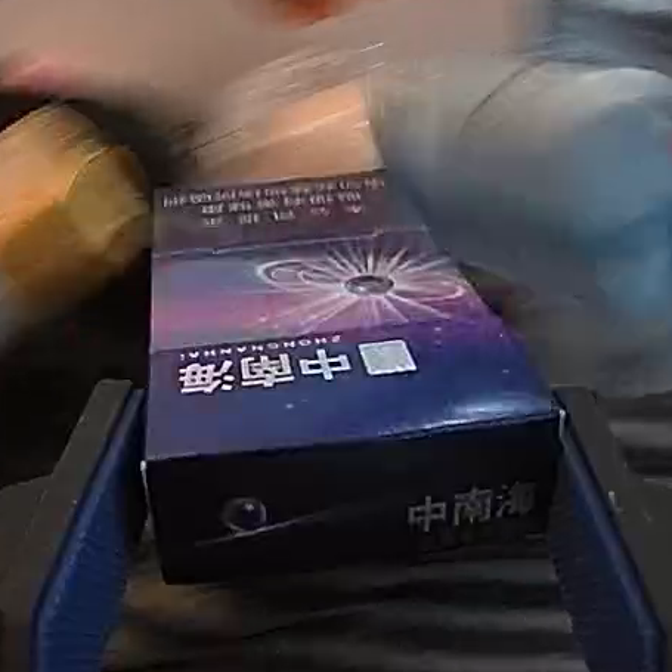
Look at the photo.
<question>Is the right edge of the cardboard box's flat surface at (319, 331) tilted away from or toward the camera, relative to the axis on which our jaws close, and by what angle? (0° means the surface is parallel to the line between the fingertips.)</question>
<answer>3 degrees toward.</answer>
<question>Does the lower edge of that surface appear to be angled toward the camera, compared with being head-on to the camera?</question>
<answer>Yes.</answer>
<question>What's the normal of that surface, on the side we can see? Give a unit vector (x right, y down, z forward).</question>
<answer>[-0.04, -0.85, -0.53]</answer>
